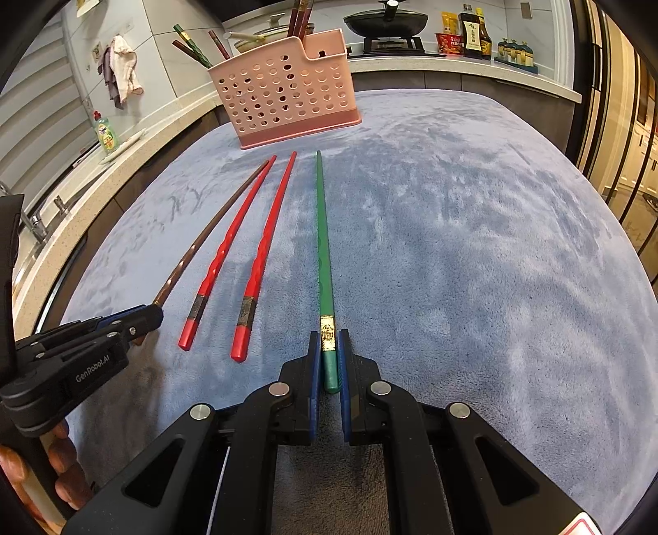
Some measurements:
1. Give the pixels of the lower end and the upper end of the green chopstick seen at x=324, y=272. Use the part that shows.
x=331, y=393 and x=319, y=150
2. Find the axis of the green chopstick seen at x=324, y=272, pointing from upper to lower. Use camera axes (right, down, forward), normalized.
[0.05, 0.76, -0.65]
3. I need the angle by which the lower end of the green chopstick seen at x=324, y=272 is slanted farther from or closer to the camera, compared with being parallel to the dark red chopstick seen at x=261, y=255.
closer by 1 degree
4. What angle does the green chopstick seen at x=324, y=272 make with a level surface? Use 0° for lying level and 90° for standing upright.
0 degrees
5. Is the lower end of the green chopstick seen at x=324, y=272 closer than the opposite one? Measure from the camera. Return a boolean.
true
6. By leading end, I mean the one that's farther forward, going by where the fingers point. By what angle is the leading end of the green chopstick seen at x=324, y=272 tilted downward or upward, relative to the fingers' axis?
up by 36 degrees
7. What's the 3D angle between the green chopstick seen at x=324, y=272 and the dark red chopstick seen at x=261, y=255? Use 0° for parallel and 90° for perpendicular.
5 degrees
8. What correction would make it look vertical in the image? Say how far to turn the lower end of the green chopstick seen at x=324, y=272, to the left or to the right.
turn it left by 3 degrees
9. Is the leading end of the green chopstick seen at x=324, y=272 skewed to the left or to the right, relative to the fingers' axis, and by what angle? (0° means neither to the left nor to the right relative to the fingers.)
left by 4 degrees
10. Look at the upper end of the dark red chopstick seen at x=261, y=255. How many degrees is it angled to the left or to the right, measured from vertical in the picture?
right by 16 degrees
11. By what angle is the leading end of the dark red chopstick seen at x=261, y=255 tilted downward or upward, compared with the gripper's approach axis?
up by 37 degrees
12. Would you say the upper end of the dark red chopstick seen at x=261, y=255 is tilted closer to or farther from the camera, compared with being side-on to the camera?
farther
